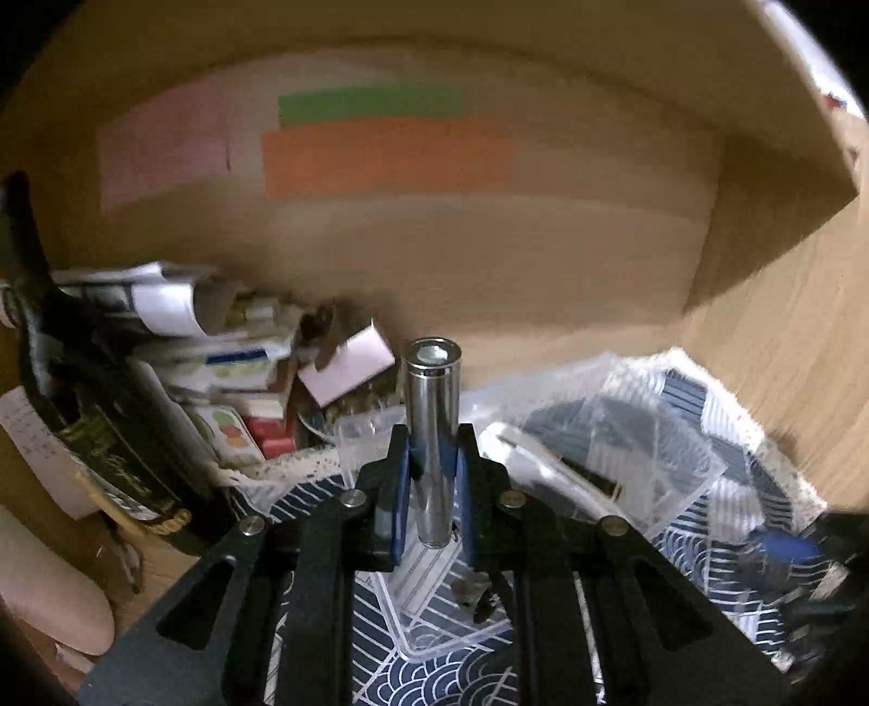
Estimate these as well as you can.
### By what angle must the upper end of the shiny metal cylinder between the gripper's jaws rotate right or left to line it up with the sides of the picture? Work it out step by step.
Ends: upper (x=431, y=338); lower (x=434, y=547)
Result: Turn it right by 1 degree

